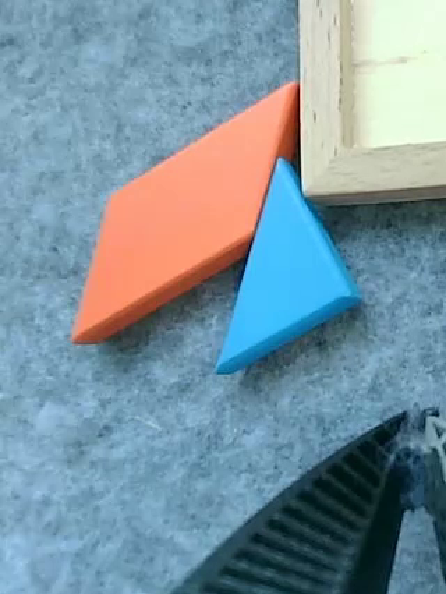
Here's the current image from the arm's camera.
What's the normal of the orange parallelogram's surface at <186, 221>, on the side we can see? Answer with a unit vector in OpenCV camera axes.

(-0.49, -0.13, -0.86)

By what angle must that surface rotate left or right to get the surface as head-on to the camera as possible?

Turn it right by 33°

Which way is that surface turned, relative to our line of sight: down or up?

Up

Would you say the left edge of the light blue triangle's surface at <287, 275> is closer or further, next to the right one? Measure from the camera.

Further

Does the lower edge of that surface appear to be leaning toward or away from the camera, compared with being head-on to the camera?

Toward the camera

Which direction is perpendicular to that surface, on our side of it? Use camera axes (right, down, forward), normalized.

(-0.48, -0.12, -0.87)

